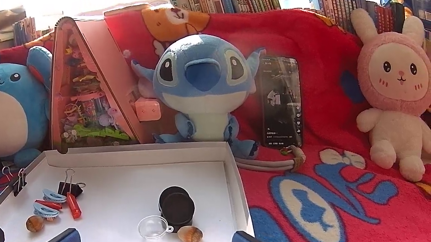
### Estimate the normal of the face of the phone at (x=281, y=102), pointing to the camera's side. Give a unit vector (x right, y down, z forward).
(0.06, -0.04, -1.00)

